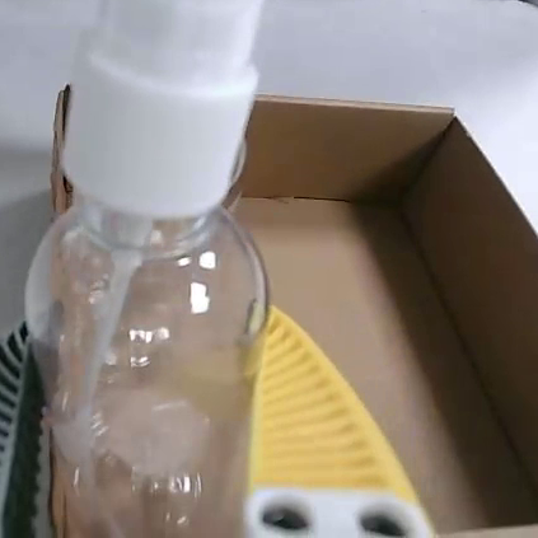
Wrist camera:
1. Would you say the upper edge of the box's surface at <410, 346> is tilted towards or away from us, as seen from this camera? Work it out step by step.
Normal (right, down, forward): x=0.28, y=-0.60, z=-0.75
Result: away from us
